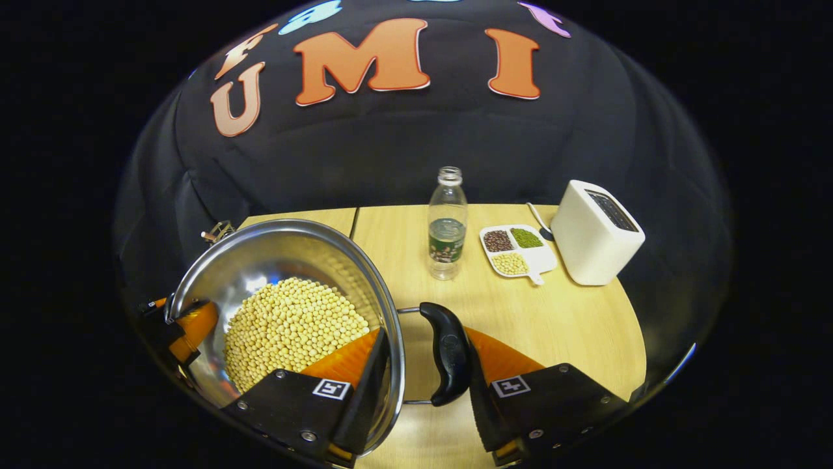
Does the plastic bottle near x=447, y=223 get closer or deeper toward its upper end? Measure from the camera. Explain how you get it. Ends: upper x=451, y=166; lower x=442, y=279
Axis, lower to upper (right, down, forward): (-0.01, -0.85, -0.52)
Result: Closer.
